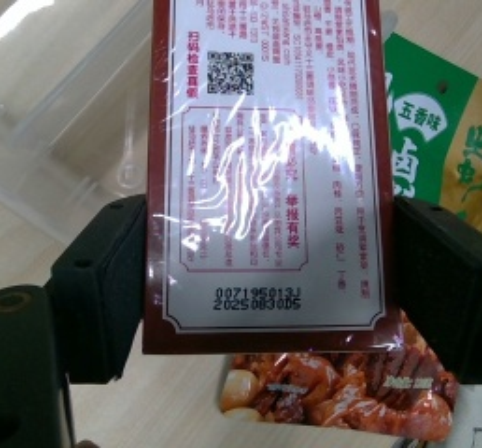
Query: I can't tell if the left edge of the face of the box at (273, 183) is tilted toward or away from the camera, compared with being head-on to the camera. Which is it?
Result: toward
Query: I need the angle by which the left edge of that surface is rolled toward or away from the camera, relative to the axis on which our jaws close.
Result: toward by 6 deg
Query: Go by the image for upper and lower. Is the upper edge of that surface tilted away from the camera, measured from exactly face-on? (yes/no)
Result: yes
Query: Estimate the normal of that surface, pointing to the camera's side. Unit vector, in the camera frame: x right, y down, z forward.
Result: [0.11, -0.16, -0.98]
